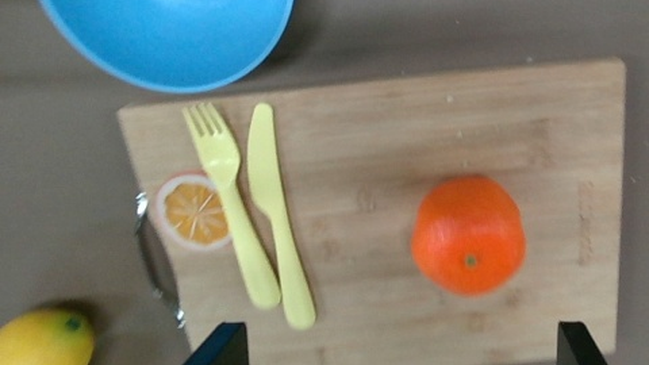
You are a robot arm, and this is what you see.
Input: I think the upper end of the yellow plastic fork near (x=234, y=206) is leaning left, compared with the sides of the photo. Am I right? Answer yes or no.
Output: yes
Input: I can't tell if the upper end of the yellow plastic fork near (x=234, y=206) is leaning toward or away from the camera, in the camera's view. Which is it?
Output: toward the camera
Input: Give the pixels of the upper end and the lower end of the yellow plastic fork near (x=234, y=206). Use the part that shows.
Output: (x=201, y=103) and (x=268, y=309)
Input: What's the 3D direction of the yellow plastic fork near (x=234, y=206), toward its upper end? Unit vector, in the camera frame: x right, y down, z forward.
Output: (-0.24, -0.90, -0.36)
